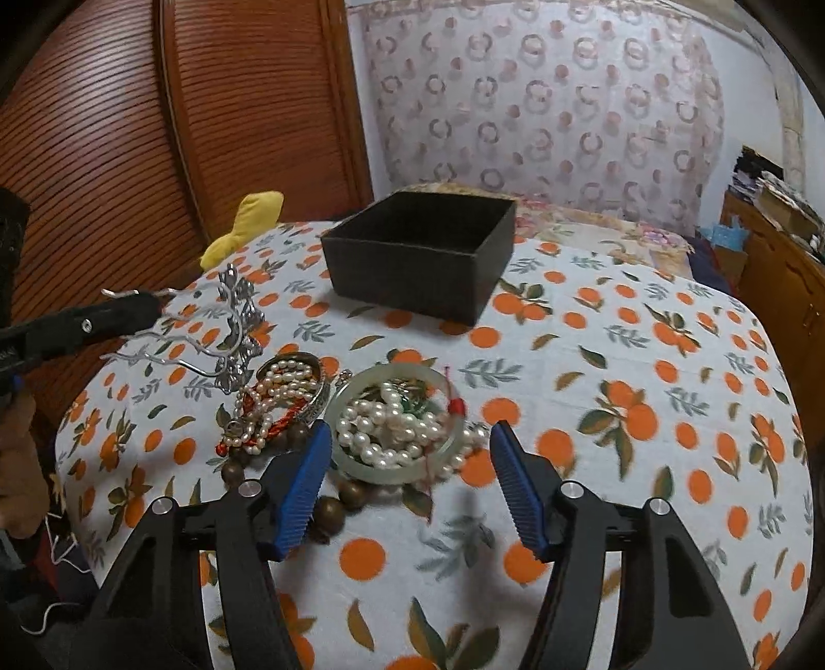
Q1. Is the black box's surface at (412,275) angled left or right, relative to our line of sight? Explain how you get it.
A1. Normal (right, down, forward): x=-0.46, y=0.63, z=-0.63
Result: left

